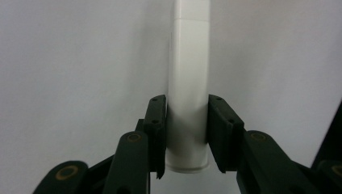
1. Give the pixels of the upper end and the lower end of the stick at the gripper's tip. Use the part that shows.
192,0 and 185,173
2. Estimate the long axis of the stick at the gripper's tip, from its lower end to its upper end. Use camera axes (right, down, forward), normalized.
(0.04, -1.00, 0.01)
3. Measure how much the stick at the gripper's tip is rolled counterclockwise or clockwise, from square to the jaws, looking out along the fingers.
clockwise by 2°
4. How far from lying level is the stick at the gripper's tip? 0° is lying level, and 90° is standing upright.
3°
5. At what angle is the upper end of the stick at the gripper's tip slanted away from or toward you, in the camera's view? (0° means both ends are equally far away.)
away from me by 4°
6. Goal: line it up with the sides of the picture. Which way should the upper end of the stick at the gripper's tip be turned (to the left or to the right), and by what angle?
turn it to the left by 2°
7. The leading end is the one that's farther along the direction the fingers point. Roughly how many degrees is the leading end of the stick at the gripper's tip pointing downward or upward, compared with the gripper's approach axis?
upward by 72°
